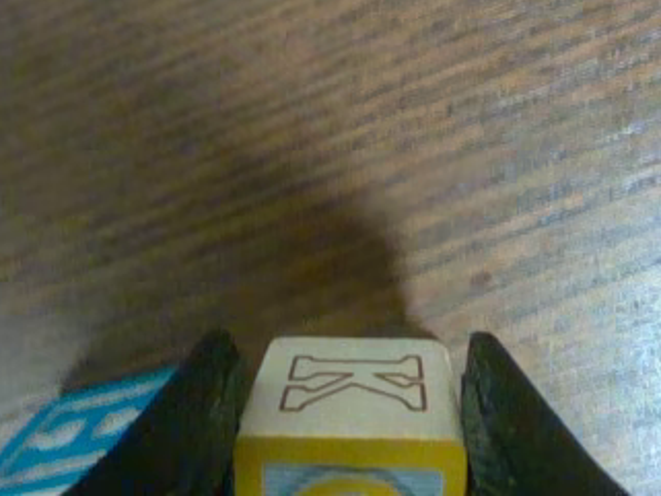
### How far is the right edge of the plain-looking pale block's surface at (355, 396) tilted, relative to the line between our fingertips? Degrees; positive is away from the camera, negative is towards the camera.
0

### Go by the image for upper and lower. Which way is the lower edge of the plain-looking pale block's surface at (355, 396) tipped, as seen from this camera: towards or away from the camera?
towards

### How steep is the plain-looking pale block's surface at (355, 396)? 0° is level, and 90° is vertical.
87°

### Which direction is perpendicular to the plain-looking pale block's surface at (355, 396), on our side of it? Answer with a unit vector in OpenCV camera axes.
(0.00, -0.95, -0.32)

